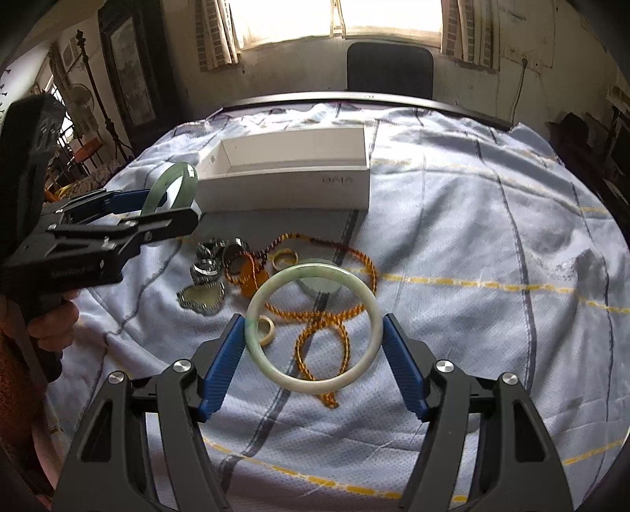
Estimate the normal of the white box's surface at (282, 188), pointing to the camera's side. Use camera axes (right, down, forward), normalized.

x=-0.13, y=0.77, z=-0.62

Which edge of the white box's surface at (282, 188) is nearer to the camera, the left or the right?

Right

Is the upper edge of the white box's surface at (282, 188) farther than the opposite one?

No

